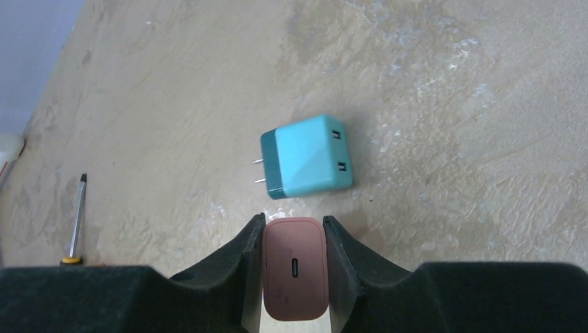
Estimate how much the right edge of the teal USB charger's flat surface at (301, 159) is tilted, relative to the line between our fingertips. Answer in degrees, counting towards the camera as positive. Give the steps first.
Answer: Normal (right, down, forward): (-0.49, -0.06, -0.87)
Line between the fingertips: (1.00, 0.00, -0.02)
Result: 29
